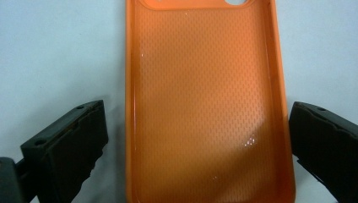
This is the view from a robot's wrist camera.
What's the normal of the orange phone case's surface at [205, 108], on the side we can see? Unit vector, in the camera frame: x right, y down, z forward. x=0.00, y=-0.15, z=-0.99
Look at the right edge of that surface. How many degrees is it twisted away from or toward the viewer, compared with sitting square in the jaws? 0°
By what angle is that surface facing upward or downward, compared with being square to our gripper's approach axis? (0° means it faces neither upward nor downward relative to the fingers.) 26° up
